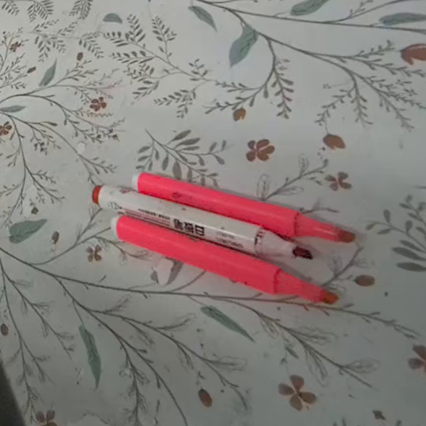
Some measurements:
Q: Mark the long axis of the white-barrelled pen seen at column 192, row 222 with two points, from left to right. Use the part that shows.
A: column 92, row 191 and column 312, row 258
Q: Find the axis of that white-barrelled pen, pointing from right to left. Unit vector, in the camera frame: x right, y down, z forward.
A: [-0.91, -0.21, 0.35]
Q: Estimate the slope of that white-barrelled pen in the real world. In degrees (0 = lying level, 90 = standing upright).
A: 1°
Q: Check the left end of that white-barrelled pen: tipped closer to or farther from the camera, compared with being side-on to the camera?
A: farther from the camera
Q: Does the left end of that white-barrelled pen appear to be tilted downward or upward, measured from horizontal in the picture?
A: upward
